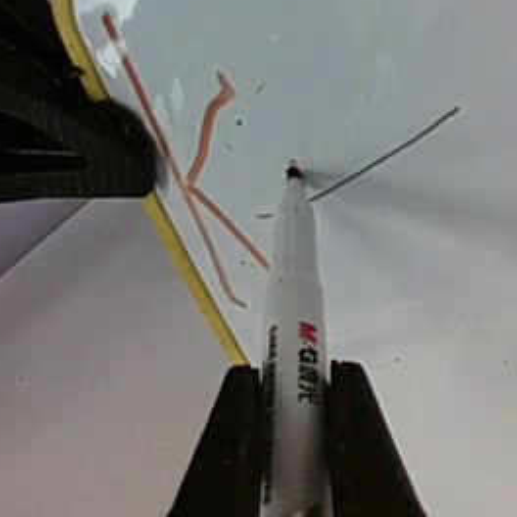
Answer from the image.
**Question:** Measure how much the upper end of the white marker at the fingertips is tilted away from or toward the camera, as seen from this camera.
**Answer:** 48° away

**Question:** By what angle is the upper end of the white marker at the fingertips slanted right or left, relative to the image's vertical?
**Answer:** 1° right

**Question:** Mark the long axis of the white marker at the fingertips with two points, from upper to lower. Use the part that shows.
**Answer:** (297,163) and (293,516)

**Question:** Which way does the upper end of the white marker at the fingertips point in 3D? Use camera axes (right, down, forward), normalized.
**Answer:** [0.05, -0.63, 0.77]

